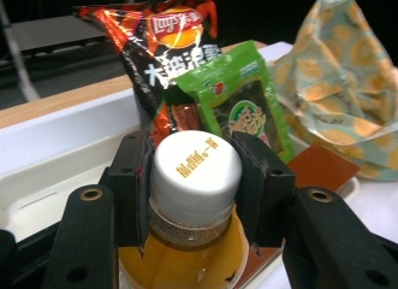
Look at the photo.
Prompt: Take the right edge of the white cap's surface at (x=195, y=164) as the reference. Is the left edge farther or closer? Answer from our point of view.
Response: Closer

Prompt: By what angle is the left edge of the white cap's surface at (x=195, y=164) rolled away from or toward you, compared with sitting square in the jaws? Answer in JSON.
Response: {"direction": "toward", "degrees": 6}

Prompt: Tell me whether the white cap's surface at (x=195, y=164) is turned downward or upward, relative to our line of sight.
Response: Up

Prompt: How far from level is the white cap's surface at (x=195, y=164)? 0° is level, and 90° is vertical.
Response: 5°

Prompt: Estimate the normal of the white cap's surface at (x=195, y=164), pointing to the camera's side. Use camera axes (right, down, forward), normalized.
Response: x=0.19, y=-0.71, z=-0.67

